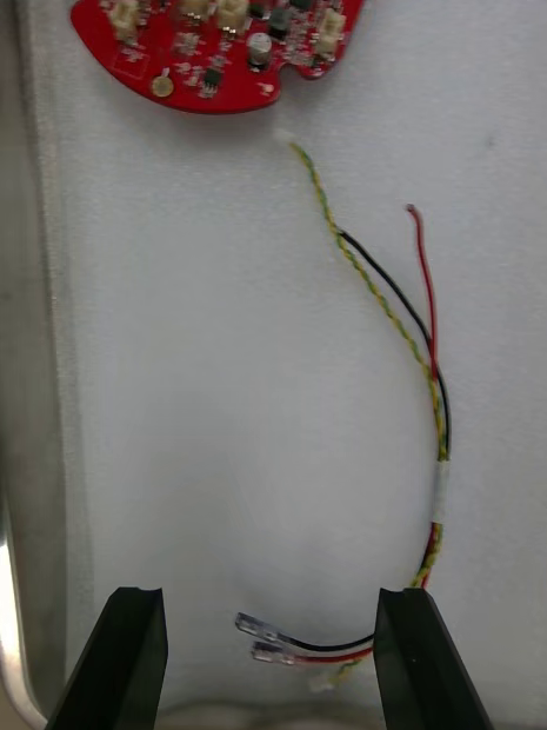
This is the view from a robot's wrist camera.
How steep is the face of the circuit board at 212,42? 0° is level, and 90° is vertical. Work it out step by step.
Normal (right, down, forward): (0.02, 0.19, -0.98)
Up: (-0.07, 0.17, -0.98)
Result: 5°

